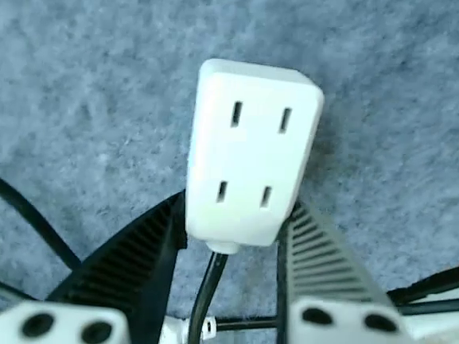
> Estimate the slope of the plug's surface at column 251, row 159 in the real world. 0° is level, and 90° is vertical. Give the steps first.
Normal (right, down, forward): (0.00, 0.51, -0.86)
Up: (0.09, 0.54, -0.84)
Result: 6 degrees
